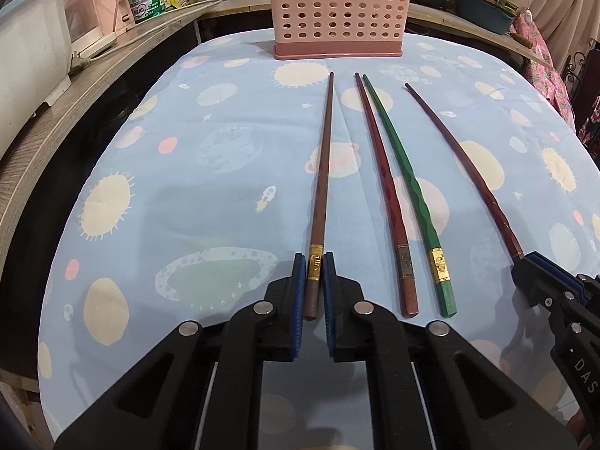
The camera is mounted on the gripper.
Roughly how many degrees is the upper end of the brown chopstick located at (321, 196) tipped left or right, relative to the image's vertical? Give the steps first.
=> Ends: upper (331, 72); lower (309, 320)
Result: 5° right
